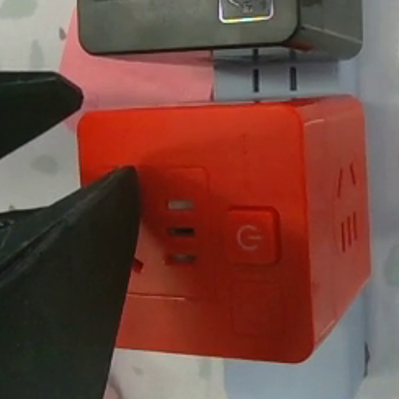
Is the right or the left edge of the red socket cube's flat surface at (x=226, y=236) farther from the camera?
left

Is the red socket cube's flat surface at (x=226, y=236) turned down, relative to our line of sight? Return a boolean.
true

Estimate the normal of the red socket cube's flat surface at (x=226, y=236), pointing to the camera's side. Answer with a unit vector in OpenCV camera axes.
x=-0.44, y=0.17, z=-0.88

